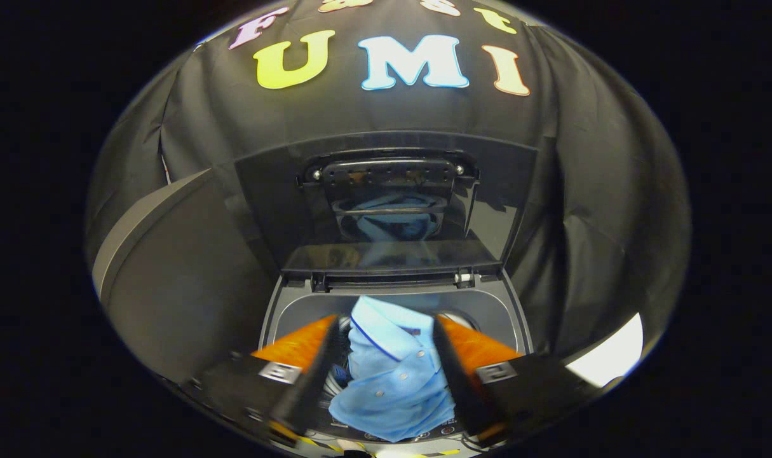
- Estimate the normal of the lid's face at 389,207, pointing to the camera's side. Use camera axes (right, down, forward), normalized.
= x=-0.04, y=0.58, z=-0.82
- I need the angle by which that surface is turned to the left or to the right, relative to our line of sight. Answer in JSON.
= {"direction": "left", "degrees": 2}
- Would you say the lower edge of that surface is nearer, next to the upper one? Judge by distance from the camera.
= No.
